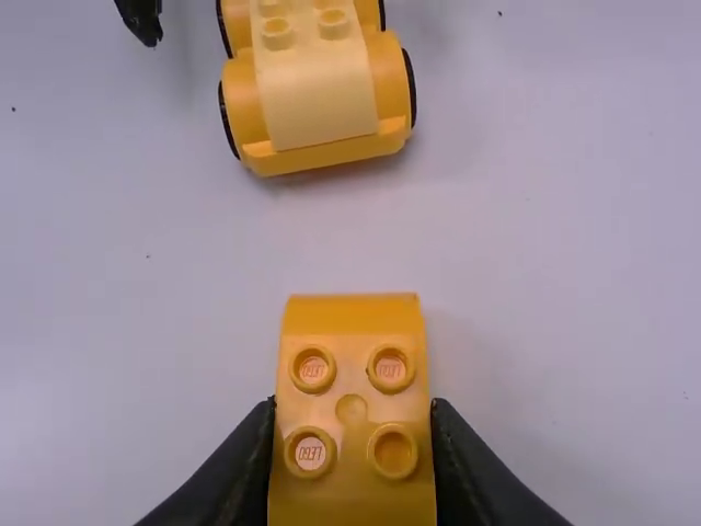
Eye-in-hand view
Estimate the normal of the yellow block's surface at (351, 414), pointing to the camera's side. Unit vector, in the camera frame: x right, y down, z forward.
x=-0.05, y=-0.38, z=-0.92

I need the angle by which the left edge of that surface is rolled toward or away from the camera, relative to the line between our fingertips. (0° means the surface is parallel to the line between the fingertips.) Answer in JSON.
{"direction": "away", "degrees": 2}

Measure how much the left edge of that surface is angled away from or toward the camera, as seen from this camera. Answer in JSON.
{"direction": "away", "degrees": 3}

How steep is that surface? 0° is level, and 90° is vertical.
6 degrees

